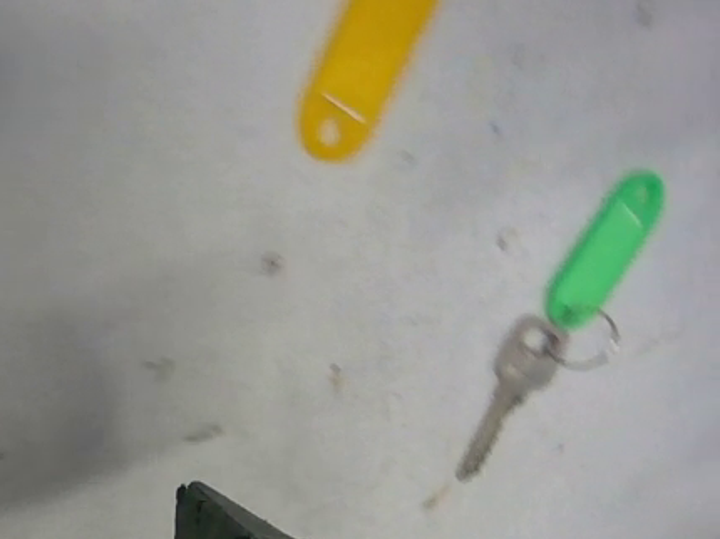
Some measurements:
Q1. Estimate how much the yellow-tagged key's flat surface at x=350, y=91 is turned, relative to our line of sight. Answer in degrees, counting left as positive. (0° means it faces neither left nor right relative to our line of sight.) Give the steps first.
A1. Normal (right, down, forward): [0.67, 0.24, -0.70]
Result: -42

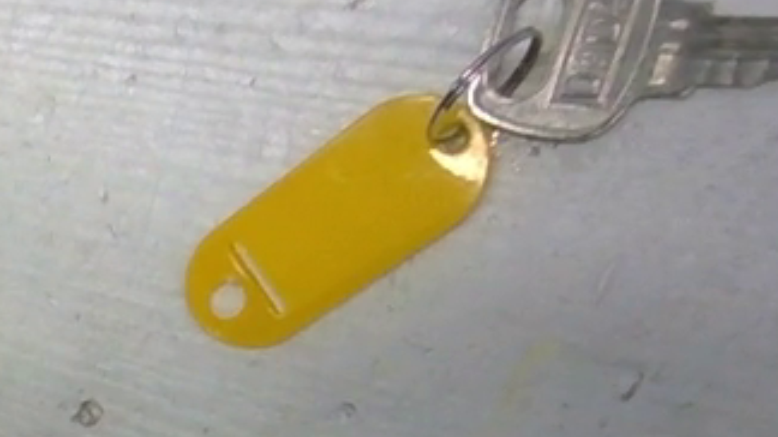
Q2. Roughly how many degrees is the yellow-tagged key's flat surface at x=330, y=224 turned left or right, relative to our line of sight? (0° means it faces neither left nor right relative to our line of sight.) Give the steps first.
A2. Normal (right, down, forward): [-0.07, -0.03, -1.00]
Result: Left by 6°

